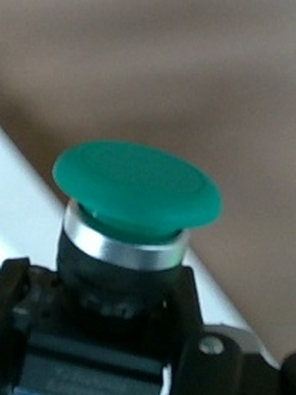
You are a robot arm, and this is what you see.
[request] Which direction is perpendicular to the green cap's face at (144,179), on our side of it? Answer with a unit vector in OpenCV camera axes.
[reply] x=0.19, y=-0.86, z=-0.47
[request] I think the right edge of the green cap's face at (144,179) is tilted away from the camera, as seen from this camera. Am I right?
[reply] yes
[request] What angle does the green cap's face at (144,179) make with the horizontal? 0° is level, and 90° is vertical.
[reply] 88 deg
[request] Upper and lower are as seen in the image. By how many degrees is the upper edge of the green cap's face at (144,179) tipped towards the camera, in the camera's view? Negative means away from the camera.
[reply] -63
